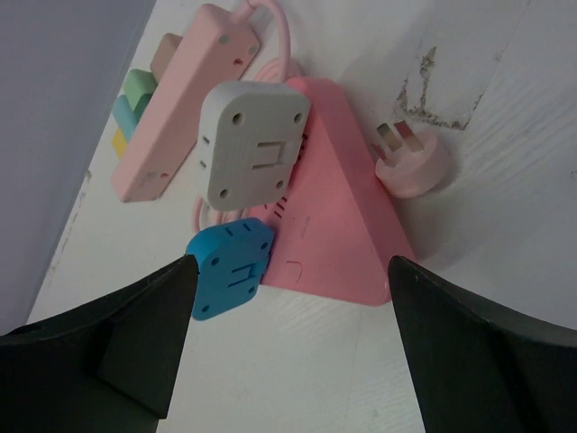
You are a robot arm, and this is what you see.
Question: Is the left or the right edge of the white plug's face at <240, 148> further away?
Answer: Right

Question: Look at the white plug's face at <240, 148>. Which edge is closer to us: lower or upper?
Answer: Upper

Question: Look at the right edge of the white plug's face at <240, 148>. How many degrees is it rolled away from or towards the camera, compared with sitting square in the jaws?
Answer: 38 deg away

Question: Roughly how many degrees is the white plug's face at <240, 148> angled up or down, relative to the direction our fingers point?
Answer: 3 deg up

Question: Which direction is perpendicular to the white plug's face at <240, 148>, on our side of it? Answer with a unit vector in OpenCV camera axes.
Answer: [0.60, 0.57, -0.56]

